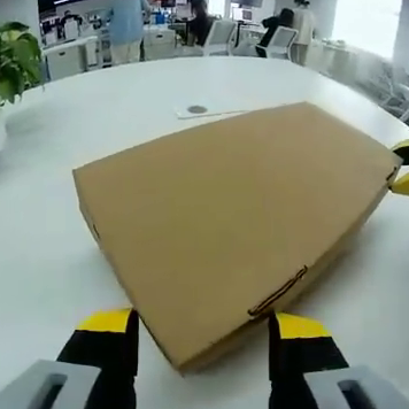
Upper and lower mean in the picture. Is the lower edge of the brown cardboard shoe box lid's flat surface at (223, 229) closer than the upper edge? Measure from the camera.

yes

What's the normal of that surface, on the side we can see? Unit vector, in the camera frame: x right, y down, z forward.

x=0.04, y=-0.69, z=-0.72

